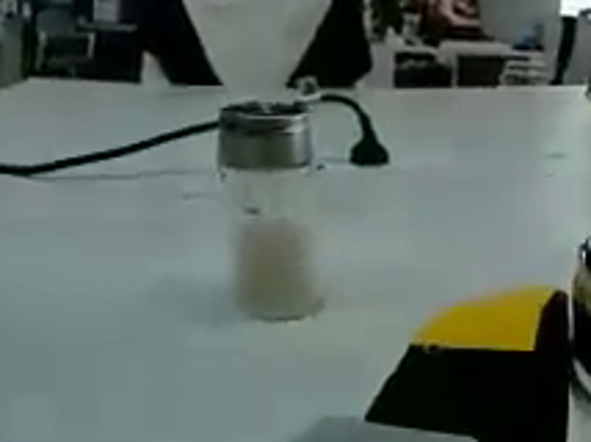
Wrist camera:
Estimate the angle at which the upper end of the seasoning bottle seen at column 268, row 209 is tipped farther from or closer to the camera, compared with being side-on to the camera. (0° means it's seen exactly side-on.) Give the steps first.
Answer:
Ends: upper column 262, row 99; lower column 284, row 318
Axis, lower to upper (right, down, forward): [-0.06, -0.96, -0.28]
Result: 15 deg closer to the camera
